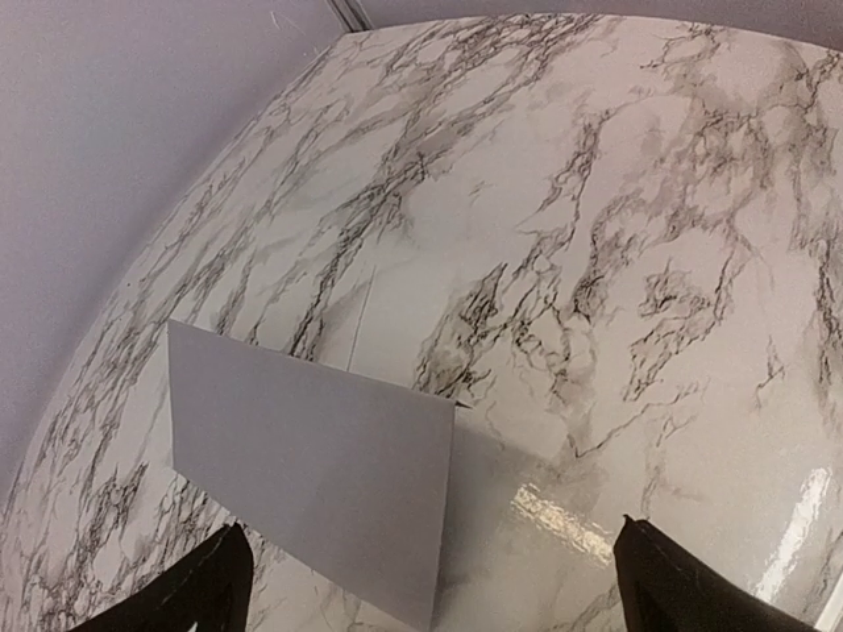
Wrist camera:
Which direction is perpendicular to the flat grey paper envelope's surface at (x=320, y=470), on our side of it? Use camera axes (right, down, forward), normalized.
(-0.56, 0.07, -0.82)

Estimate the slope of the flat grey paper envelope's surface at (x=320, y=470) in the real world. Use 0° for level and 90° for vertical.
33°

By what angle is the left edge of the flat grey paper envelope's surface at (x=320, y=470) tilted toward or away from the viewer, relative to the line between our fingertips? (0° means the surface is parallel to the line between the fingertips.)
33° away from the viewer

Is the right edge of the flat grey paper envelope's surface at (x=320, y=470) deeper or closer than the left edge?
closer

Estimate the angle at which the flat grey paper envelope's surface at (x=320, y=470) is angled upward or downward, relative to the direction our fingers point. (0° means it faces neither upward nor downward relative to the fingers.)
19° upward

